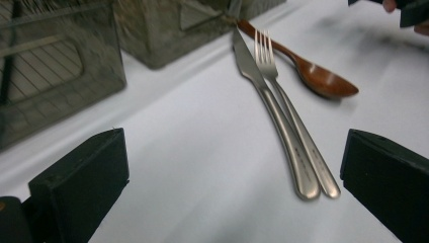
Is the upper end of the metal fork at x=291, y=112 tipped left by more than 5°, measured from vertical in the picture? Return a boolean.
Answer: True
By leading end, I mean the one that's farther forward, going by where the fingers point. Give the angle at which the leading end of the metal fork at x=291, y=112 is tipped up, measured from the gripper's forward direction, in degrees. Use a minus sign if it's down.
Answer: 32
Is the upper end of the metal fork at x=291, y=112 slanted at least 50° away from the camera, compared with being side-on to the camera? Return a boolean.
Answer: False
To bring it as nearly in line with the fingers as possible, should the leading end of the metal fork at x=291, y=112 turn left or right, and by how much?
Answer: Turn it right by 11°.
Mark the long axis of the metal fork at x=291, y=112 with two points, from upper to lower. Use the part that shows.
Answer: x=250, y=34 and x=335, y=197
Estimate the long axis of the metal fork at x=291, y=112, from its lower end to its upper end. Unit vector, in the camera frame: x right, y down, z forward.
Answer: (-0.16, -0.75, 0.64)
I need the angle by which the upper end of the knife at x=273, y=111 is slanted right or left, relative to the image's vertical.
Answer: Left by 28°.
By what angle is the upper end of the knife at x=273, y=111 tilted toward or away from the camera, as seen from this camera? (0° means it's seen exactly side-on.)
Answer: Away from the camera by 43°.
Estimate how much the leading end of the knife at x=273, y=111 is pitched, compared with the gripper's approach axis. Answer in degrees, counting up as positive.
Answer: 33
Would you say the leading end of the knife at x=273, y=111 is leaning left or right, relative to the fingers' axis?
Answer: Left.
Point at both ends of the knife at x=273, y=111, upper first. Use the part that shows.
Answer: x=231, y=31 and x=318, y=197
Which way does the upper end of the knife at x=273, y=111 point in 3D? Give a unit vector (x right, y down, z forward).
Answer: (-0.21, -0.75, 0.63)
